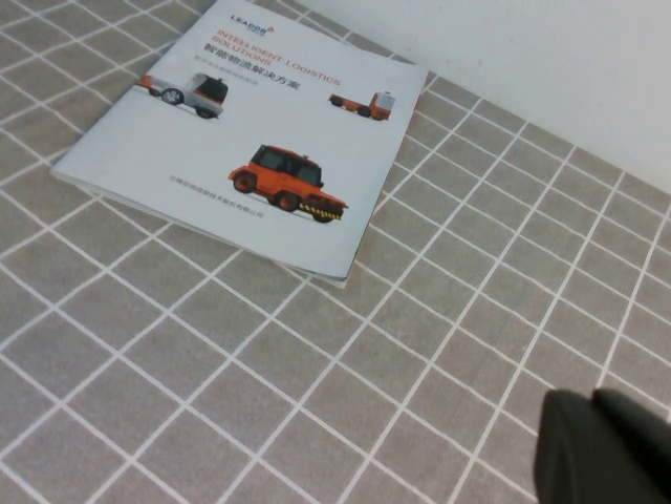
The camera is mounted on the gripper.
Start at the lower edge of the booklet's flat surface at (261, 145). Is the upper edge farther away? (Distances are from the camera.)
Yes.
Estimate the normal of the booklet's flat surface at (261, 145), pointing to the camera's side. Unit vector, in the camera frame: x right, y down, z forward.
(0.23, -0.65, -0.73)
